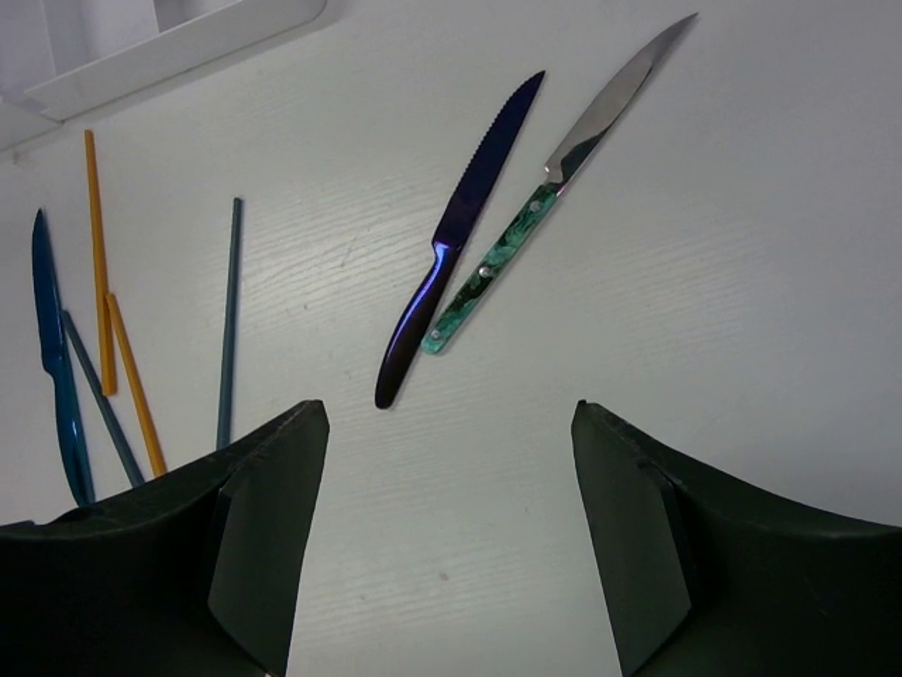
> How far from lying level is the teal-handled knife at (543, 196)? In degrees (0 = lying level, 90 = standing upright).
2 degrees
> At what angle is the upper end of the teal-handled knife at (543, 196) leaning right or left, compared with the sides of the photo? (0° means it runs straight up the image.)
36 degrees right
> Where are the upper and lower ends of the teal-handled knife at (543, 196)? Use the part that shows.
(682, 5) and (428, 353)
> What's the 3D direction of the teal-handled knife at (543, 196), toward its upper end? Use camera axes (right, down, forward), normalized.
[0.59, -0.80, -0.08]
